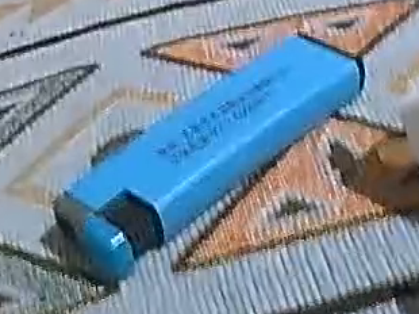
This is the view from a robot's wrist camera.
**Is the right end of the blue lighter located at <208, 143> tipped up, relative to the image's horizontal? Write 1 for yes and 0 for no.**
1

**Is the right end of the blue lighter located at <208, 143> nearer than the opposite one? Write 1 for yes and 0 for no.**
0

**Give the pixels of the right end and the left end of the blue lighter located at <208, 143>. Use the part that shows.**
<348, 45> and <75, 251>

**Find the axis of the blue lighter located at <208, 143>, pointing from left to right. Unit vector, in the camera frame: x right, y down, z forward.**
[0.69, -0.53, 0.49]

